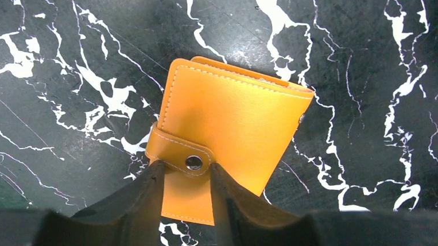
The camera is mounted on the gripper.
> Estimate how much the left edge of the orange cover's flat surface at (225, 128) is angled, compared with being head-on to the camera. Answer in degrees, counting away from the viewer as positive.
-7
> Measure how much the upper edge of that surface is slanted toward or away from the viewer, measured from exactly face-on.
Toward by 25°
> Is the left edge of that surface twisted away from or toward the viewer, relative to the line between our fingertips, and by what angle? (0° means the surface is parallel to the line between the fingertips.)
Away by 1°
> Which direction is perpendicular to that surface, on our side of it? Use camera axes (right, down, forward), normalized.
[0.09, 0.39, -0.91]
